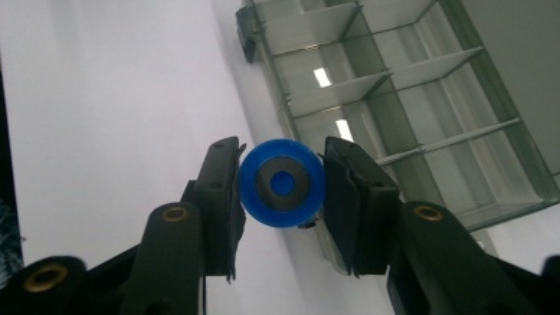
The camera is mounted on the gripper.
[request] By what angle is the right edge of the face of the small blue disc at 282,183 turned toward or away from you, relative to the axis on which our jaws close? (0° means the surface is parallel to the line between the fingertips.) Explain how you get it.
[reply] Normal (right, down, forward): [0.06, 0.13, -0.99]
Line between the fingertips: [1.00, 0.00, 0.09]
Result: toward by 2 degrees
